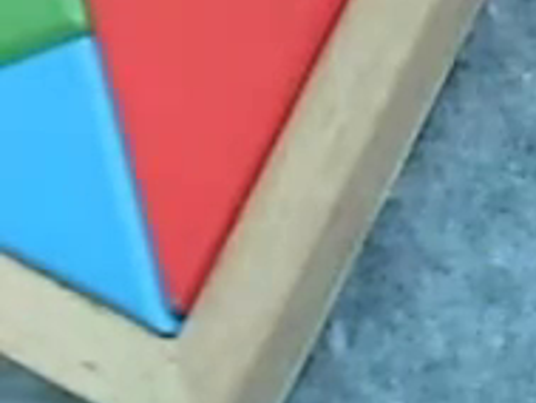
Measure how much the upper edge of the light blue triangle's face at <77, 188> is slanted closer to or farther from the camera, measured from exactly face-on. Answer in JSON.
{"direction": "farther", "degrees": 6}
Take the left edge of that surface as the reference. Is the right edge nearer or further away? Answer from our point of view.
nearer
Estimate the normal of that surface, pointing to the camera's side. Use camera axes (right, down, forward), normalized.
(-0.52, -0.08, -0.85)
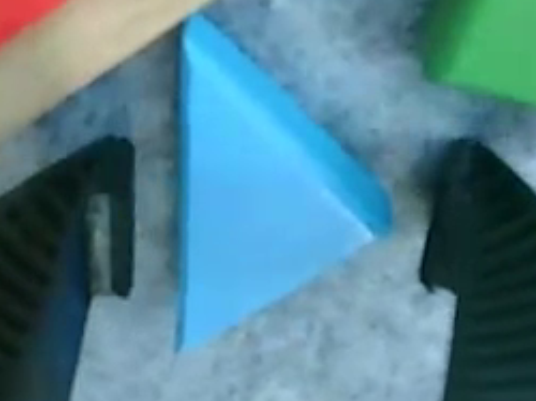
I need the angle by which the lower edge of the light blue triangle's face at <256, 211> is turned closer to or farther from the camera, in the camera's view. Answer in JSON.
{"direction": "farther", "degrees": 42}
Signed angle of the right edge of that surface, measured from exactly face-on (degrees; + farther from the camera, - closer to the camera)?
-3
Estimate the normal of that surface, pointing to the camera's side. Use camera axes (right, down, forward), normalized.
(-0.02, 0.66, -0.75)
